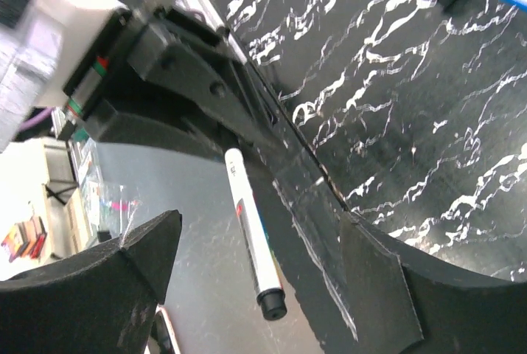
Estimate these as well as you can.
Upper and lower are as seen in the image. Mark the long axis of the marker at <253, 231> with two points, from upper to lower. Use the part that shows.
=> <230, 148> and <278, 319>
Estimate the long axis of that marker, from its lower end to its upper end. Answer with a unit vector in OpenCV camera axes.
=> x=-0.23, y=-0.60, z=0.77
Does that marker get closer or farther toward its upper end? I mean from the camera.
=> farther
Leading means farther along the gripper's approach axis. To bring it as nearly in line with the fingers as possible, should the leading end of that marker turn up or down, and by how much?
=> turn it 11° up
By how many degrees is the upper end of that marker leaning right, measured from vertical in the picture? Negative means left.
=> -16
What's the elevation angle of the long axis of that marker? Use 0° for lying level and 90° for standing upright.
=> 23°
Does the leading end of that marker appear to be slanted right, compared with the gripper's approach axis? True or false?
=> false
